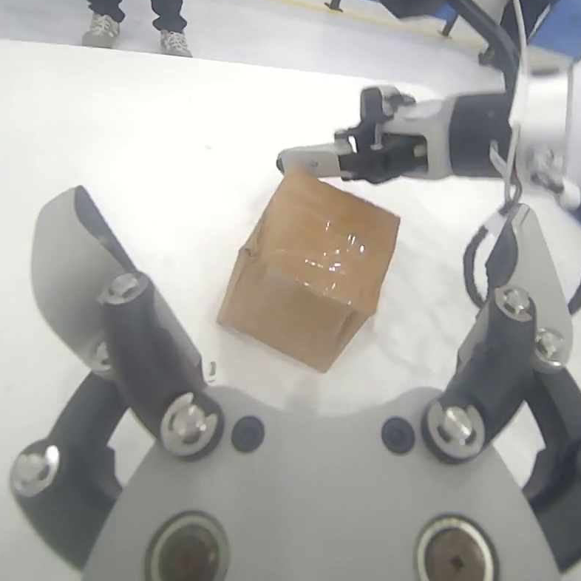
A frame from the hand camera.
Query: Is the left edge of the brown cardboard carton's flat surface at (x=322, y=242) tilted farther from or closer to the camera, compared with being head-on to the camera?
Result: Closer to the camera
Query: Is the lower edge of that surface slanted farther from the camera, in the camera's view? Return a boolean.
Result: False
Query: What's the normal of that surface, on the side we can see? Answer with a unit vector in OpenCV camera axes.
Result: x=0.24, y=-0.40, z=-0.88
